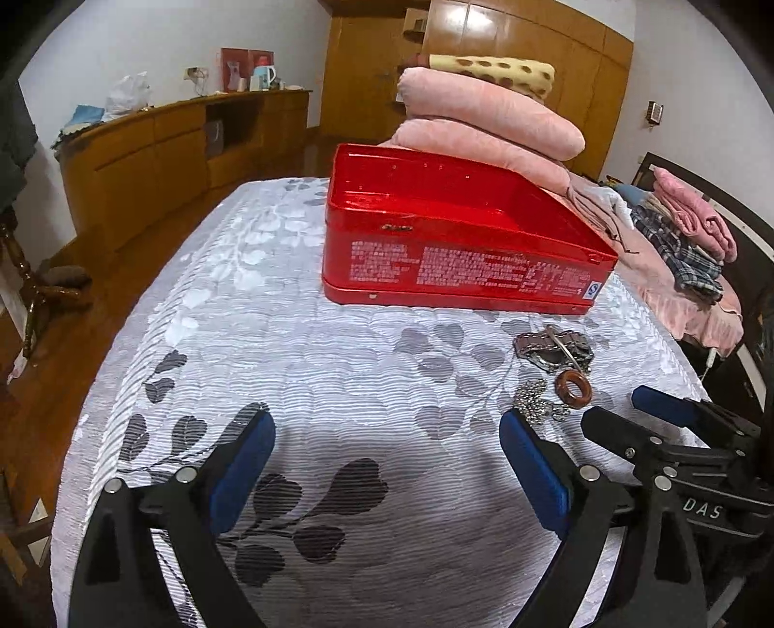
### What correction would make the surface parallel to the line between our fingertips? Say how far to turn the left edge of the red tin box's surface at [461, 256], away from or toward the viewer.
Turn it 6 deg away from the viewer

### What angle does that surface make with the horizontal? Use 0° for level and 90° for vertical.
89 deg

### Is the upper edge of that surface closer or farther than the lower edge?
Closer

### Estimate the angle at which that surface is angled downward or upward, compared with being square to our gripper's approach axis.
30 deg downward

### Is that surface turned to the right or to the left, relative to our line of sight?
To the right

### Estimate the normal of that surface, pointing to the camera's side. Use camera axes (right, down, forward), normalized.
x=0.11, y=0.67, z=-0.74

